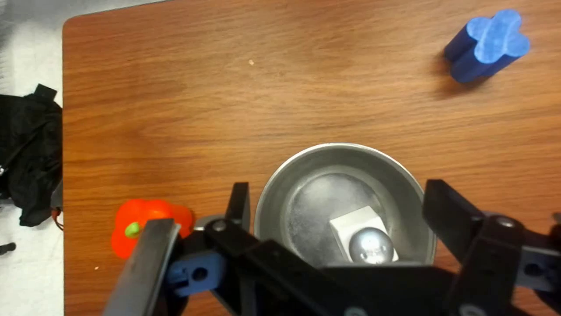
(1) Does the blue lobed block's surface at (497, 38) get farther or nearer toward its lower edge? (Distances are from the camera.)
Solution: nearer
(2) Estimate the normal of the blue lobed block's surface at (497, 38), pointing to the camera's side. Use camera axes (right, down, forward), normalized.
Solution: x=-0.14, y=-0.08, z=-0.99
